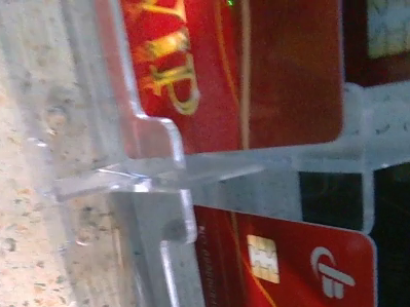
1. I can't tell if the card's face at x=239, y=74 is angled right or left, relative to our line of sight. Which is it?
left
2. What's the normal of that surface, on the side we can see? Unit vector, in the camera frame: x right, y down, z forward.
(-0.60, 0.21, -0.78)
